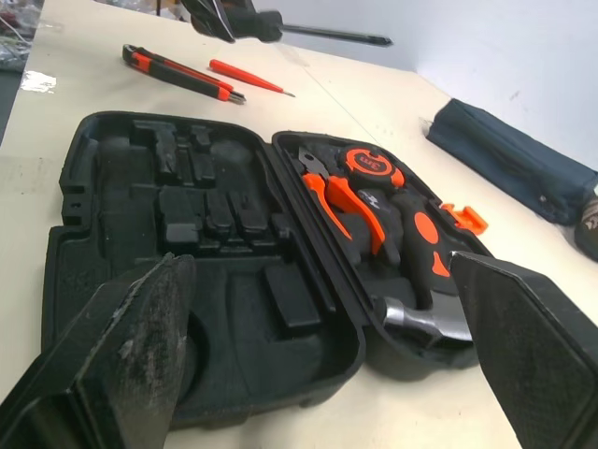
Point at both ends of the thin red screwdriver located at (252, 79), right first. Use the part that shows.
(293, 95) and (209, 63)
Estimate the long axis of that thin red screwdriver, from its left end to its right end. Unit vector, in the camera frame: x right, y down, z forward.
[0.93, 0.27, 0.24]
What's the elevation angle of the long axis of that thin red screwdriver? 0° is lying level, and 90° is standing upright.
9°
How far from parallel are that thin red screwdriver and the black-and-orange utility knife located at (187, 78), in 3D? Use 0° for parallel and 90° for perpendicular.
6°
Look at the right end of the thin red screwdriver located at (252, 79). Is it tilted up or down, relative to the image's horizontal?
Down
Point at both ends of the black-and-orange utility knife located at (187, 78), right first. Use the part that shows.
(245, 99) and (121, 53)
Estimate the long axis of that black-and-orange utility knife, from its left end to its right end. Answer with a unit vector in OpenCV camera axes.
[0.94, 0.32, 0.14]
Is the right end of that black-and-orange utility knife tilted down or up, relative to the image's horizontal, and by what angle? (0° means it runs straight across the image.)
20° down
